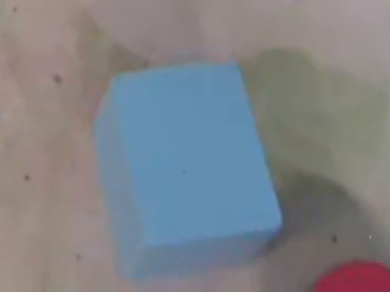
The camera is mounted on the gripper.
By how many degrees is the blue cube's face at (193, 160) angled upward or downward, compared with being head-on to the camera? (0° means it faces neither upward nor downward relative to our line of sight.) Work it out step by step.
Normal (right, down, forward): (0.21, -0.23, -0.95)
Result: Upward by 13 degrees
